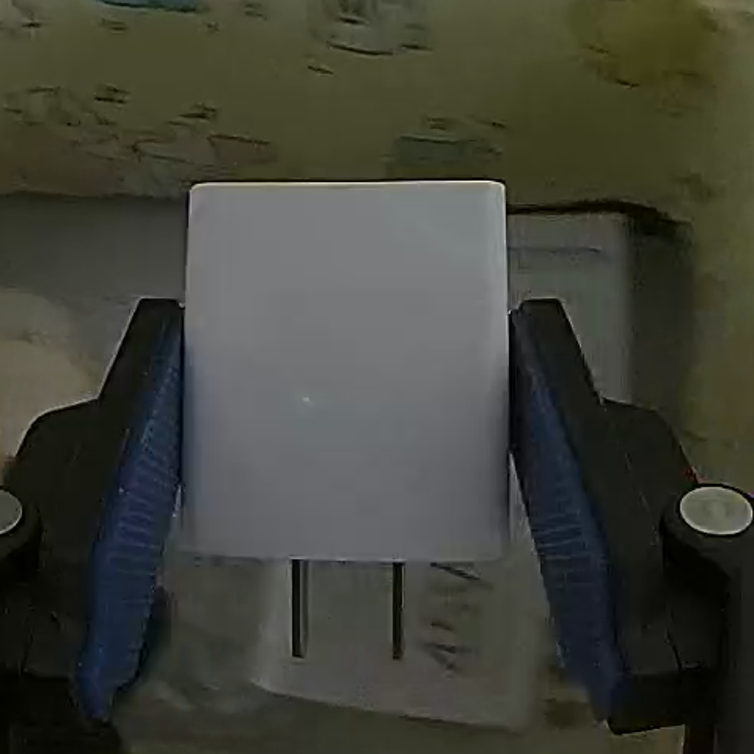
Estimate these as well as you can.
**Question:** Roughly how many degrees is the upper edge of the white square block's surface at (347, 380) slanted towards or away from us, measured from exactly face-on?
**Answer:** towards by 2°

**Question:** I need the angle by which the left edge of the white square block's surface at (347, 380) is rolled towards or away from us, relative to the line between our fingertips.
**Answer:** away by 7°

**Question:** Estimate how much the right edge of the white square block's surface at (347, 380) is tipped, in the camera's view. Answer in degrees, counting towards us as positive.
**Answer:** 7

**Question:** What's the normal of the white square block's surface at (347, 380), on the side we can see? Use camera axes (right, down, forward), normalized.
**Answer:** (-0.08, 0.03, -1.00)

